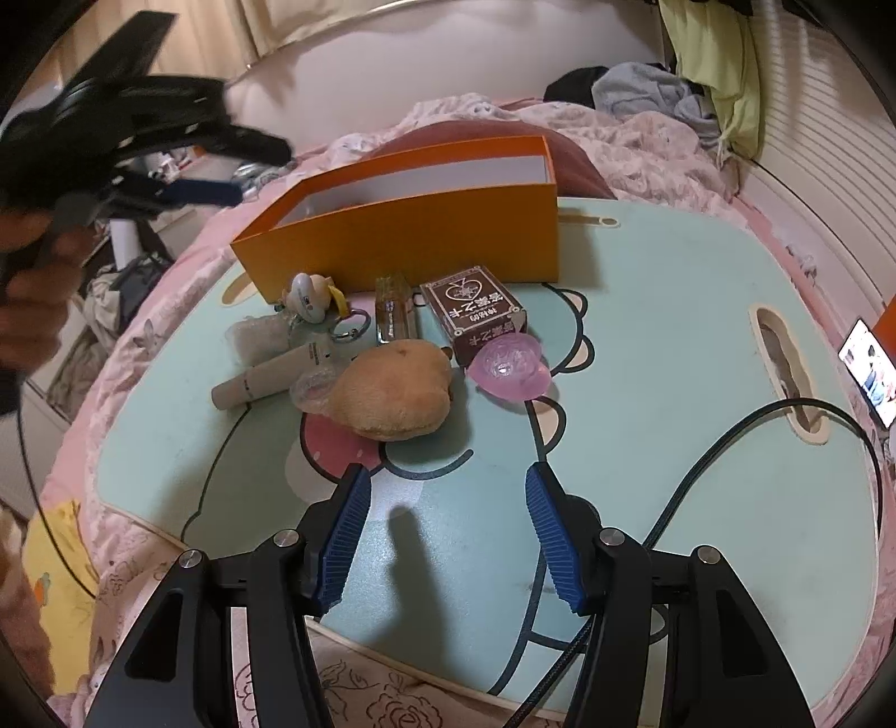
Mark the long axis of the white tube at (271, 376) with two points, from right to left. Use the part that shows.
(331, 350) and (213, 403)
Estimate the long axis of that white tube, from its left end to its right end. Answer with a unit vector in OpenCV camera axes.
[0.92, -0.36, 0.14]
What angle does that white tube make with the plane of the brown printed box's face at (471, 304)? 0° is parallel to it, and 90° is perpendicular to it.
4°
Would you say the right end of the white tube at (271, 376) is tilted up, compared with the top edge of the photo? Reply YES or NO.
YES
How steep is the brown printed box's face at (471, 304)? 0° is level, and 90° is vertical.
1°
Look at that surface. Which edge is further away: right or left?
The left edge
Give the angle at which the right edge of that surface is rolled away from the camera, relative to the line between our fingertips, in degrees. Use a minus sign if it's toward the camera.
-13
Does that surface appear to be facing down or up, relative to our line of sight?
Up
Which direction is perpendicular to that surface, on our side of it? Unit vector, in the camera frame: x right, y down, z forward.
[-0.22, -0.66, -0.71]
